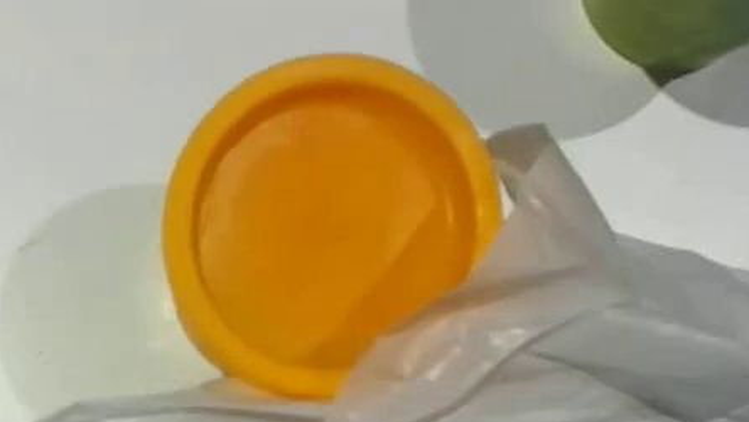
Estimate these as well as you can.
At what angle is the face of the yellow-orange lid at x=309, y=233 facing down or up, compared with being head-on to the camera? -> Up by 10 degrees.
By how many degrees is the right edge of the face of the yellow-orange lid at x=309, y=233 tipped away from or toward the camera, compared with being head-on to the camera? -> Away from the camera by 9 degrees.
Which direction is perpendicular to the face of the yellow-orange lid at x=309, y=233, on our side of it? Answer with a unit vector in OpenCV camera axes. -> x=0.20, y=-0.18, z=-0.96
